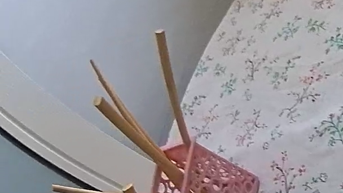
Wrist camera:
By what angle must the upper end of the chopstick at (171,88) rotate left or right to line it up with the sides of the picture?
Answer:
Turn it right by 14°.
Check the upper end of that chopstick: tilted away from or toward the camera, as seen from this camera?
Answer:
Toward.
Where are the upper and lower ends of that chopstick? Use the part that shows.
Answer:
(159,29) and (188,145)
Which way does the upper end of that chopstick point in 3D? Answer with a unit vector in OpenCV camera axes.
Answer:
(-0.25, -0.82, -0.51)
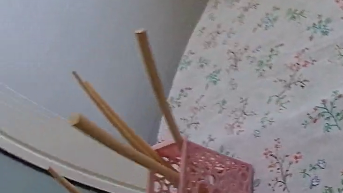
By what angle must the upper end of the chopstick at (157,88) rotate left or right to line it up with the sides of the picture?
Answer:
Turn it right by 20°.
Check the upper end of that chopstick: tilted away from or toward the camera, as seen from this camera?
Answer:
Toward.
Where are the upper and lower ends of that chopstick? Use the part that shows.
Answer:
(140,29) and (181,145)
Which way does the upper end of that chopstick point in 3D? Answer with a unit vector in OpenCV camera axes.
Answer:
(-0.31, -0.78, -0.55)
